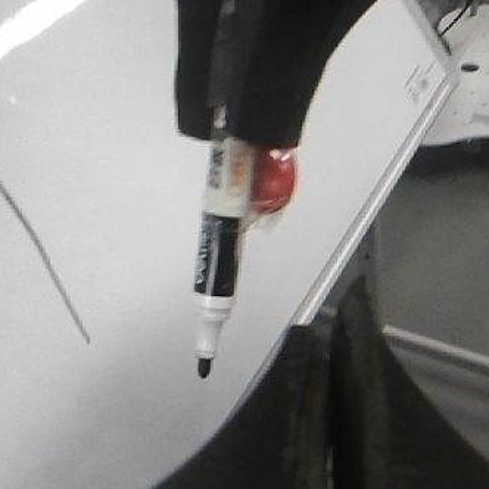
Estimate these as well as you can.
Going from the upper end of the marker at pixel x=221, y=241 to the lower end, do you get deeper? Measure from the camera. Yes
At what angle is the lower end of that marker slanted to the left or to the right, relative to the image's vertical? Left by 7°
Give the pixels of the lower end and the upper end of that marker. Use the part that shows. x=204, y=377 and x=237, y=108
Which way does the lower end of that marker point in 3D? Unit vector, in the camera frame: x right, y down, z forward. (-0.12, 0.97, 0.19)
